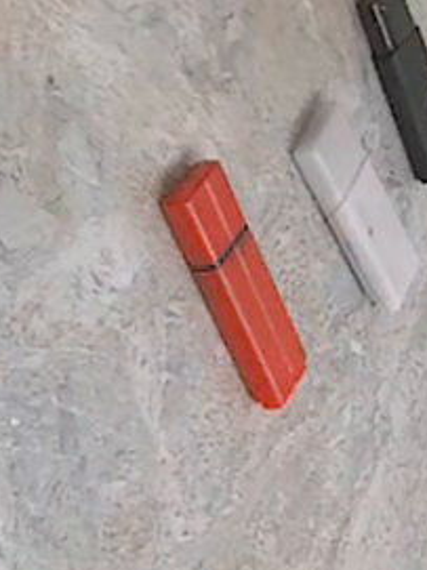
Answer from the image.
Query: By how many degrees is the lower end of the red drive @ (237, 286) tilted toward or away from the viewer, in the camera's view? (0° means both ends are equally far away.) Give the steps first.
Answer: Ends: lower (291, 402); upper (184, 171)
Axis, upper to lower (right, down, forward): [0.40, 0.80, 0.44]
Result: 27° away from the viewer
